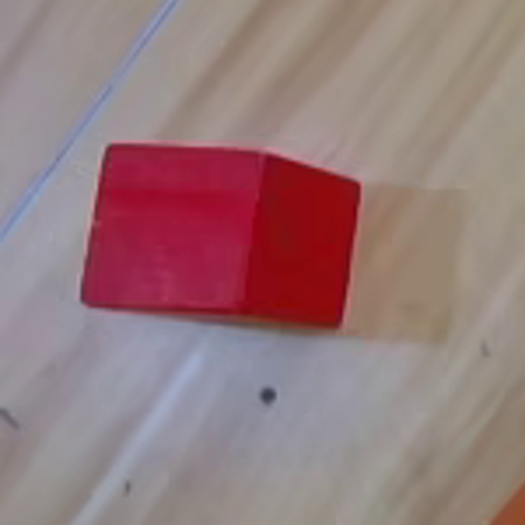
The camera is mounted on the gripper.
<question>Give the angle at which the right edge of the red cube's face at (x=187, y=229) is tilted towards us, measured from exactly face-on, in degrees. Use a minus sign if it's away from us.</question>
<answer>37</answer>
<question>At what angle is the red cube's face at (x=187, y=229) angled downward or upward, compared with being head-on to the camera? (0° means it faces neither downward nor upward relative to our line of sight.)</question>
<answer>Upward by 12°.</answer>
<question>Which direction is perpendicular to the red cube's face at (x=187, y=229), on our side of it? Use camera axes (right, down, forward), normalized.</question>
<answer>(-0.57, -0.14, -0.81)</answer>
